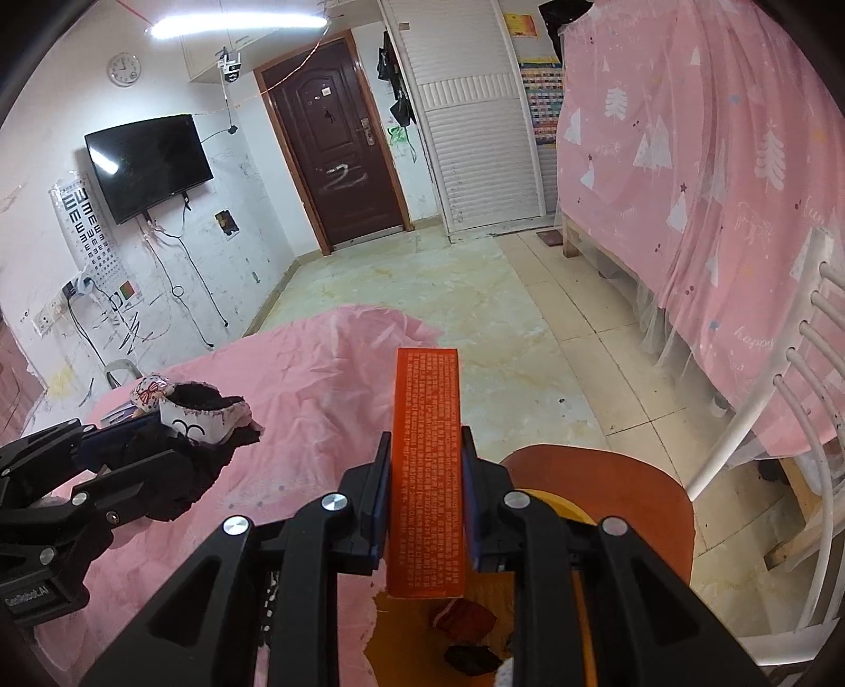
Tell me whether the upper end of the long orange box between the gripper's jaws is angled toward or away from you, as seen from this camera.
away
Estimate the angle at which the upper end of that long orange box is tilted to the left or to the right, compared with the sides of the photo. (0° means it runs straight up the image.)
right by 2°
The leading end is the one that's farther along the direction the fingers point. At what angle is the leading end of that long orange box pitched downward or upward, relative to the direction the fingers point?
up by 44°
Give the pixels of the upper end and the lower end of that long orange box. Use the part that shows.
(430, 348) and (423, 599)
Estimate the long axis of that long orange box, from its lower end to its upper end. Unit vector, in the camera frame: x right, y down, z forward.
[0.03, -0.82, 0.57]
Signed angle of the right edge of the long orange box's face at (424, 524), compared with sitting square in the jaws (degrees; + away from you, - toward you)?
1
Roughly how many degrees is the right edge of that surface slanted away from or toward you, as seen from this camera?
away by 1°
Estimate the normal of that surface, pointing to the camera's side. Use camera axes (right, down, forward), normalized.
[0.01, -0.54, -0.84]
